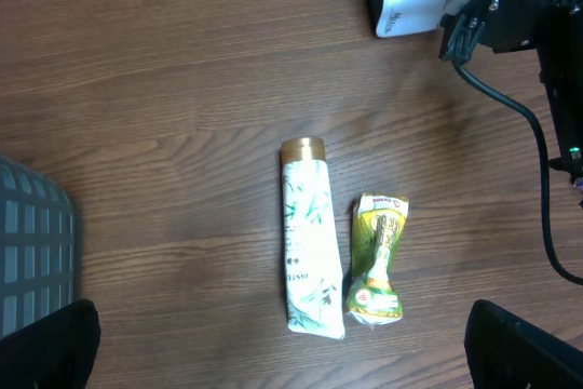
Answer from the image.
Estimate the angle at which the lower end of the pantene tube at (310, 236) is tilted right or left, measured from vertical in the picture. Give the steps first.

Ends: lower (320, 340); upper (300, 138)
Result: 6° right.

